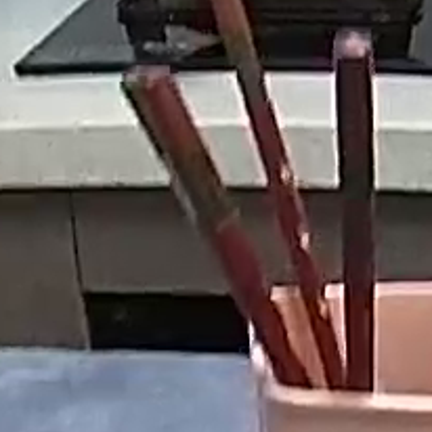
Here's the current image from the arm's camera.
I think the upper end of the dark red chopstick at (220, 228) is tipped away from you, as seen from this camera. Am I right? no
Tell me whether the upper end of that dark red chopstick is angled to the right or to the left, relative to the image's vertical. left
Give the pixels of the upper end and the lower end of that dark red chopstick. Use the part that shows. (139, 68) and (299, 391)
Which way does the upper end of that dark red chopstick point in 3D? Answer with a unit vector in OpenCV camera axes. x=-0.39, y=-0.81, z=-0.44
